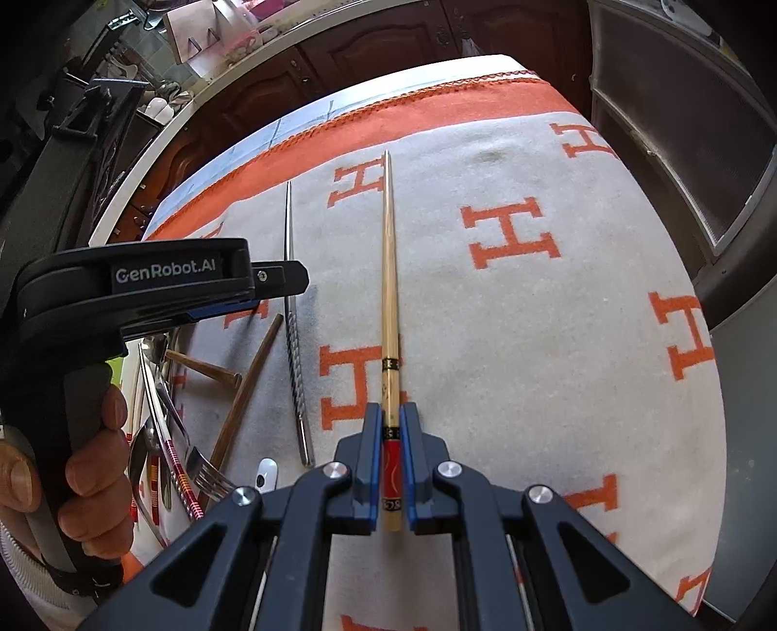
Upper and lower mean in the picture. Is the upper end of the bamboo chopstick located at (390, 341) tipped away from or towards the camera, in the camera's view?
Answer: Away.
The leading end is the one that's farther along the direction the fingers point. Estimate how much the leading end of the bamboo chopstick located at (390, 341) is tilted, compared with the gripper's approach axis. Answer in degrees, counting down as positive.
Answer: -51
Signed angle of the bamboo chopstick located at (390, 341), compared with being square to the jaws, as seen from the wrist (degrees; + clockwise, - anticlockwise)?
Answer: -1
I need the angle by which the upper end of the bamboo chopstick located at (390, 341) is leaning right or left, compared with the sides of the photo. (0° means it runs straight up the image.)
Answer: 1° left.
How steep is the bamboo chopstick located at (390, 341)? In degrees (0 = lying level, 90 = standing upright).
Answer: 3°.
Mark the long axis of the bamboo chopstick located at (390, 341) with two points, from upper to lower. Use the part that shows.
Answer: (387, 151) and (392, 530)
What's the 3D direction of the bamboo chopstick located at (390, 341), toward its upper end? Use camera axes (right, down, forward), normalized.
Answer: x=-0.01, y=-0.89, z=0.46
